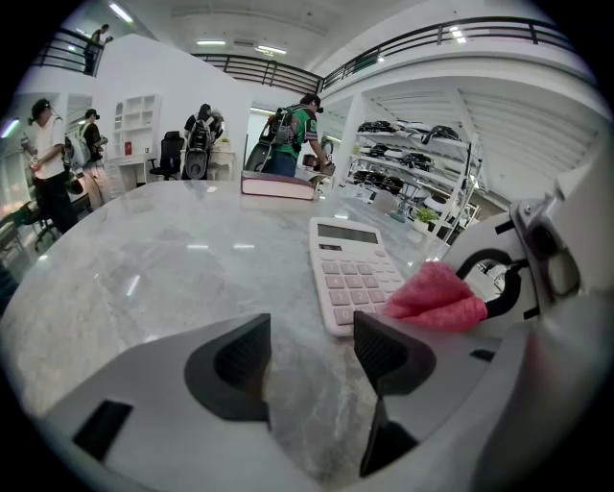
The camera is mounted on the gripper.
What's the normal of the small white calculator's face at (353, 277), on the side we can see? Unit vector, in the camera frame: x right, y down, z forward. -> x=0.23, y=-0.73, z=-0.64
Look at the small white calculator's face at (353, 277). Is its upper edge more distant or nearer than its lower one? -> More distant
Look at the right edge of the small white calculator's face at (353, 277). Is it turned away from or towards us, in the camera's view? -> Away from us
